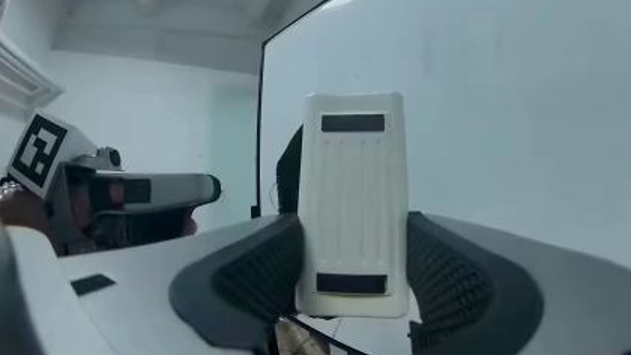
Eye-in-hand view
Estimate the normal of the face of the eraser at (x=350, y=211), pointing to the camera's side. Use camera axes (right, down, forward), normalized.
[-0.25, -0.07, -0.96]
